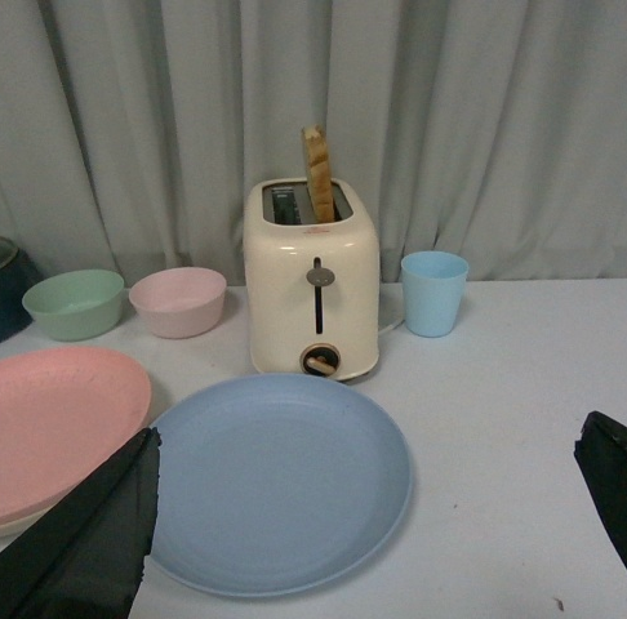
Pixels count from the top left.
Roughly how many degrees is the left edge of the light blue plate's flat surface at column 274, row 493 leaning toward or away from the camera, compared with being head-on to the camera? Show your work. Normal (right, down, forward): (-0.01, -0.87, -0.50)
Result: Away from the camera by 4 degrees
